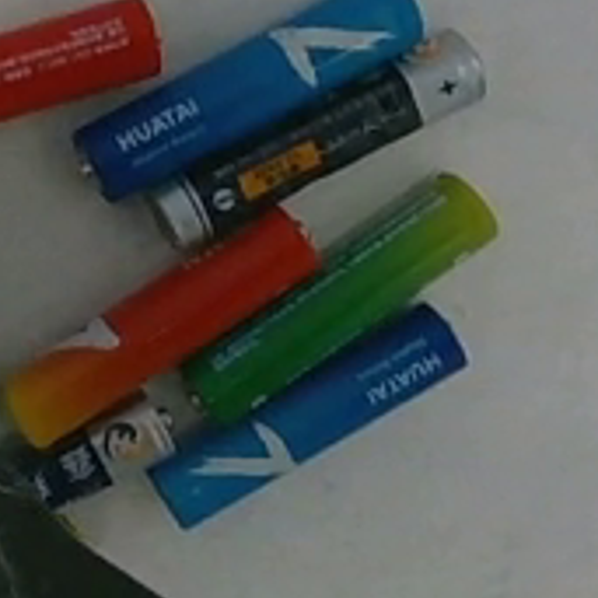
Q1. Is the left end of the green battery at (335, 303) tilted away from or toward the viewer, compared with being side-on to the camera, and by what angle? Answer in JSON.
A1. {"direction": "toward", "degrees": 10}

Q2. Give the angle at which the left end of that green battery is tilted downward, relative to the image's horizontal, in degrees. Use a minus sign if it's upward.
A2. 37

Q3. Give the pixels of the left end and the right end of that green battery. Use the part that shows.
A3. (199, 406) and (480, 195)

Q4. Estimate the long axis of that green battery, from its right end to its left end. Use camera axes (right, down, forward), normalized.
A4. (-0.78, 0.61, -0.15)

